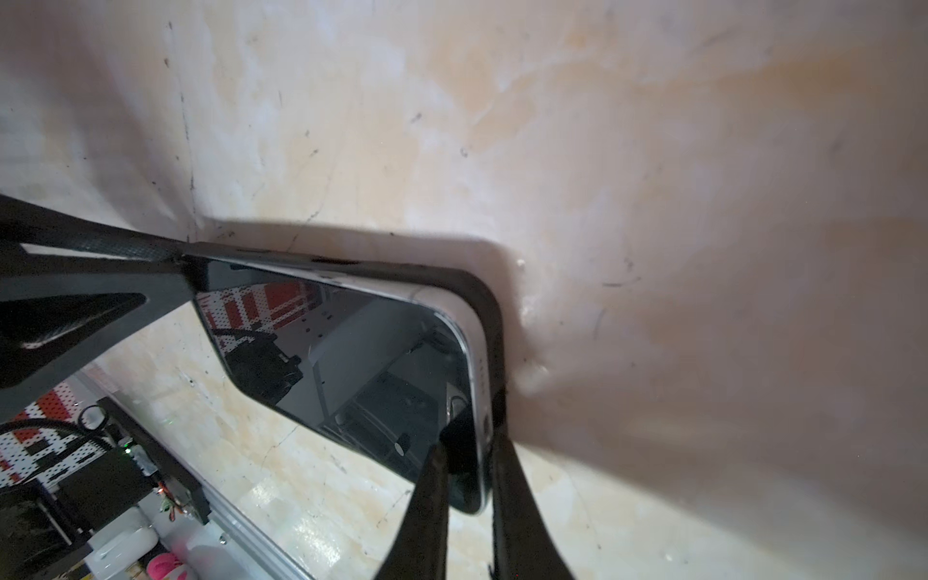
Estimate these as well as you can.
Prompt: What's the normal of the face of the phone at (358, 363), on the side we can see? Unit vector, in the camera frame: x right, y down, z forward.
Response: x=-0.49, y=0.42, z=-0.76

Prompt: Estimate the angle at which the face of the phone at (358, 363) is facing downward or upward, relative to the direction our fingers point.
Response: Downward by 1 deg.

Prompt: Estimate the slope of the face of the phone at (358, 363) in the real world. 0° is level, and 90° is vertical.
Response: 3 deg.

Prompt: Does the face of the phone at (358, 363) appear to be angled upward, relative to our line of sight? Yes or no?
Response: No.

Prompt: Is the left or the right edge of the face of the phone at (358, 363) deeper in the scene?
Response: The left edge.

